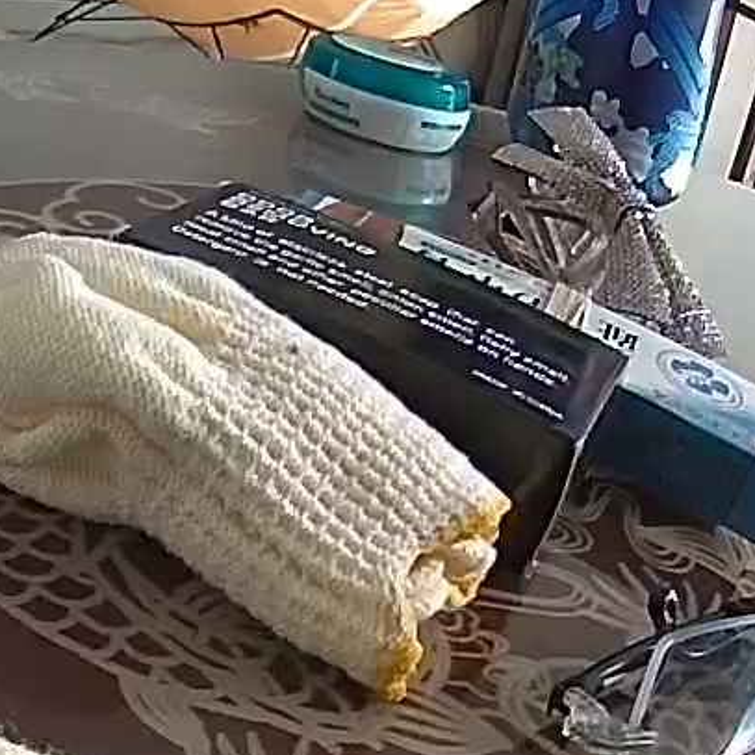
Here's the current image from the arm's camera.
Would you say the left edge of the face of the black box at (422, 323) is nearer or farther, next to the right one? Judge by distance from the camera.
Nearer

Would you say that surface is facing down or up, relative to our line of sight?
Up

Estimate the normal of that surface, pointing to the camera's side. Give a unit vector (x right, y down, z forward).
[0.27, -0.86, -0.44]

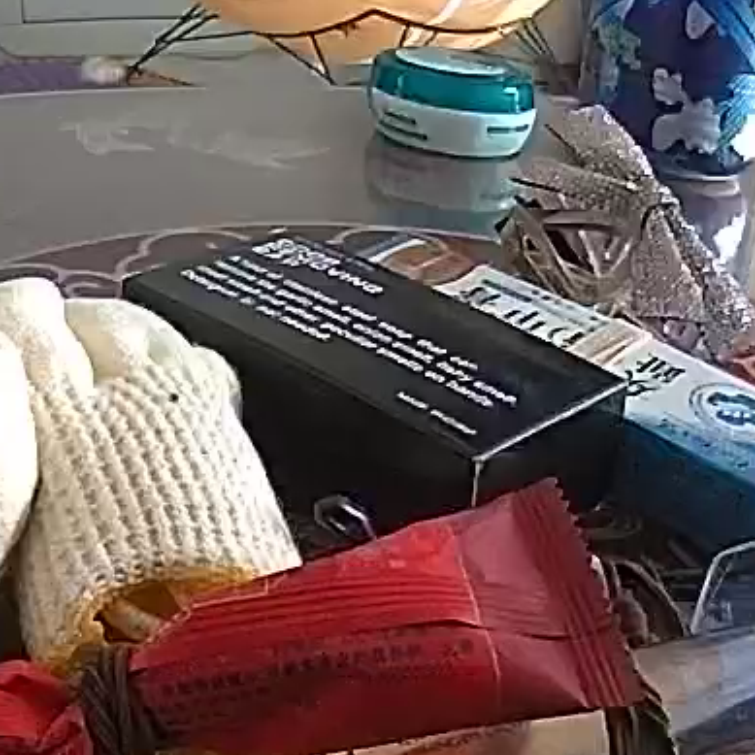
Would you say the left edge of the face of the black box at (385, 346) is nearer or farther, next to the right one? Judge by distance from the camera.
Nearer

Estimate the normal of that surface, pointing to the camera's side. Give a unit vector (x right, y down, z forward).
[0.11, -0.89, -0.45]

